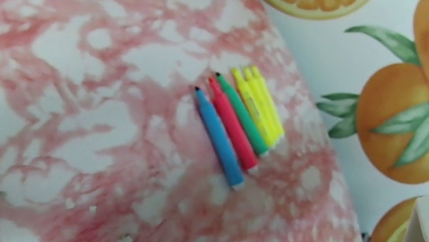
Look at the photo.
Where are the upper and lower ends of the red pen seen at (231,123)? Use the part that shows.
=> (209,77) and (252,170)
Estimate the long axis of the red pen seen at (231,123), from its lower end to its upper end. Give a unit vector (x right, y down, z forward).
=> [-0.41, -0.90, 0.14]
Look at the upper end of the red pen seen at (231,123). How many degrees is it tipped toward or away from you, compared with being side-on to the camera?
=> 7° away
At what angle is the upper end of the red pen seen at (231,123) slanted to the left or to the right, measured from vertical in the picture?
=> 25° left
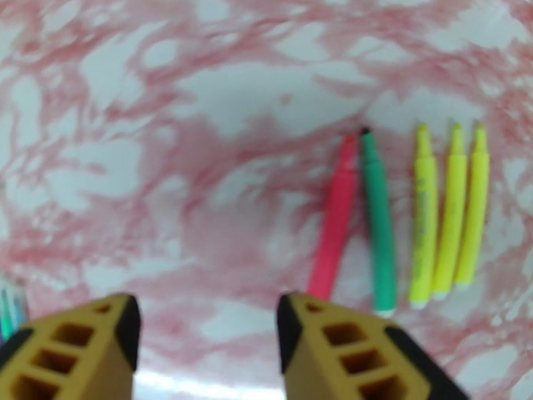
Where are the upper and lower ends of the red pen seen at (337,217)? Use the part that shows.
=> (351,135) and (316,297)
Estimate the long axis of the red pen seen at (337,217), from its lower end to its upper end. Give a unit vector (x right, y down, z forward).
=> [0.23, -0.97, 0.12]
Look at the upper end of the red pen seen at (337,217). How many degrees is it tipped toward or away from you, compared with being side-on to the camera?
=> 7° away
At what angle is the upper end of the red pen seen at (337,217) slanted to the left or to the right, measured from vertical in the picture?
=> 12° right
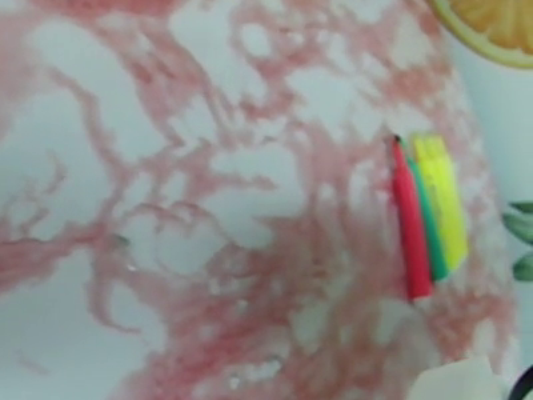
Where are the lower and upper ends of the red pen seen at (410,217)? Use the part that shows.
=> (421,298) and (394,136)
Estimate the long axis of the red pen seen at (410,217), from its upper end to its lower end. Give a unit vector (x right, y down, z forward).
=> [0.13, 0.96, -0.26]
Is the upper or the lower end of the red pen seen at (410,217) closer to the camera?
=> Lower
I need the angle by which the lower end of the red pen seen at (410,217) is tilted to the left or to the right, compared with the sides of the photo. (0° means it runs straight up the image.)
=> 9° right
